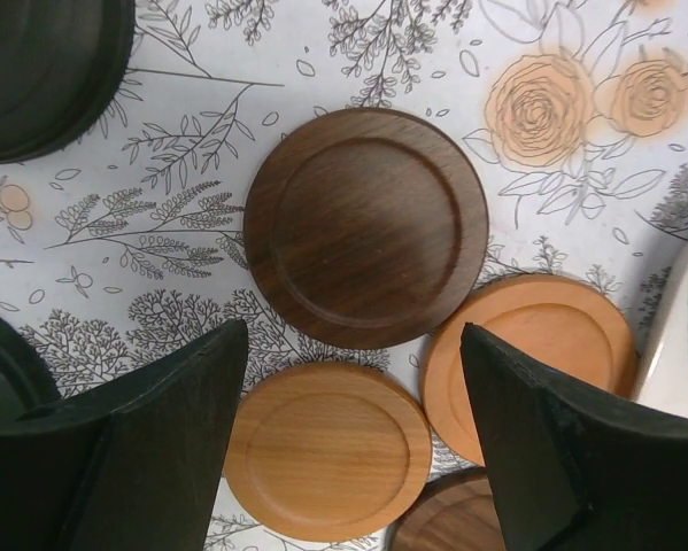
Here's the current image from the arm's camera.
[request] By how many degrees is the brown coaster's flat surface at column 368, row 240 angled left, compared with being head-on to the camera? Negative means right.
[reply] -4
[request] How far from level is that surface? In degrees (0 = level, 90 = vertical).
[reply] 2 degrees
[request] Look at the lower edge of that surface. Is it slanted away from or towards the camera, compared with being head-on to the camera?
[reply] Away
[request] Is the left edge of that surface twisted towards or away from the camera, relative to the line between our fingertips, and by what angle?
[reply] 3 degrees towards
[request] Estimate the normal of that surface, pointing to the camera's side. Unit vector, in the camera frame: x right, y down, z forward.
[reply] x=0.01, y=0.29, z=-0.96
